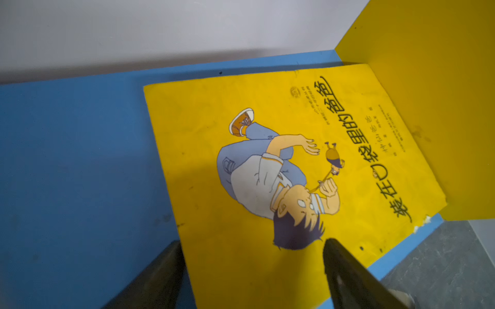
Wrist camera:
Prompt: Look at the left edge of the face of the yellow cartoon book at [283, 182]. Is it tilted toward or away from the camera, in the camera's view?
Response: toward

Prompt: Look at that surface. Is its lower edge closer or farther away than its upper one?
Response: closer

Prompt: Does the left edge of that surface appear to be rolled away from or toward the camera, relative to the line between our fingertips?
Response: toward

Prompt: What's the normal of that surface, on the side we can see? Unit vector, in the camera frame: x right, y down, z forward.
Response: (0.24, -0.35, -0.91)

